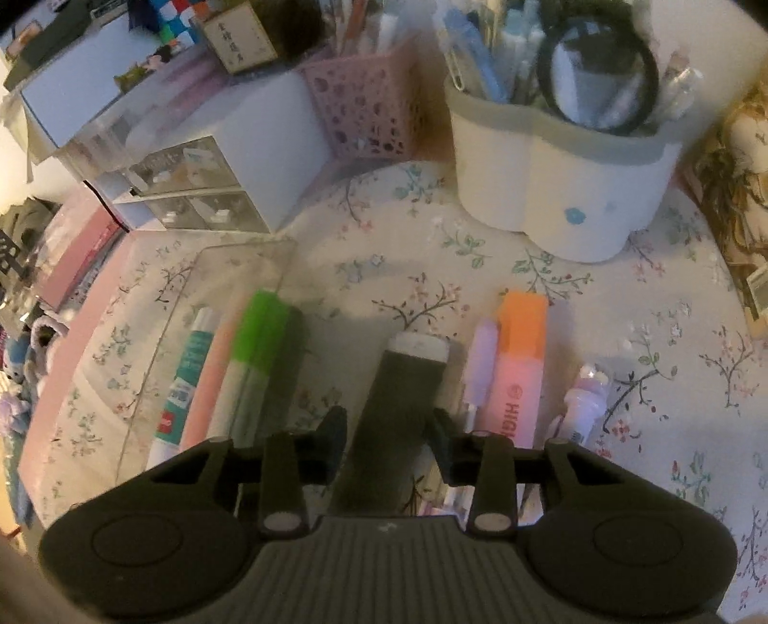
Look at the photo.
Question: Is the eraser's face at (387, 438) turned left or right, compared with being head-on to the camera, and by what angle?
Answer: 14° left

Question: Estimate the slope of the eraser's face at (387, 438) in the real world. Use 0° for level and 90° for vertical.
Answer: 3°

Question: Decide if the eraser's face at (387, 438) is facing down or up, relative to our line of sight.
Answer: up

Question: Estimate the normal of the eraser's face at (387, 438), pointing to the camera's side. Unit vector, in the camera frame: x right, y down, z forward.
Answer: x=-0.25, y=-0.52, z=-0.82

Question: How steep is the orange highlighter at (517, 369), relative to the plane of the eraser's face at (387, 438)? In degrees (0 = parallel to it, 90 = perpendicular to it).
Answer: 2°

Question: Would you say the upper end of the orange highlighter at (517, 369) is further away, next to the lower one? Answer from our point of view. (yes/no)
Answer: yes

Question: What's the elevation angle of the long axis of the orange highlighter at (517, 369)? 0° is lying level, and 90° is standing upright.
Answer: 2°

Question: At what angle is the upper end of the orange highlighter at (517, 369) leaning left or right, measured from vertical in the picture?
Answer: 7° right

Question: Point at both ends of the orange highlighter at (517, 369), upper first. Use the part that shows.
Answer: (524, 292) and (505, 445)

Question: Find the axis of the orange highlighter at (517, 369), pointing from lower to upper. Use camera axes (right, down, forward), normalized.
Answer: x=0.27, y=-0.83, z=0.49

